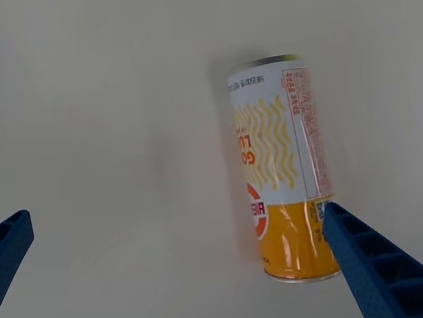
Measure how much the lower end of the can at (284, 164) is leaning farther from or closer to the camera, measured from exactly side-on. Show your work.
Ends: lower (299, 281); upper (269, 57)
Axis, upper to lower (right, down, forward): (0.11, 0.99, 0.05)
Result: Farther by 5 degrees.

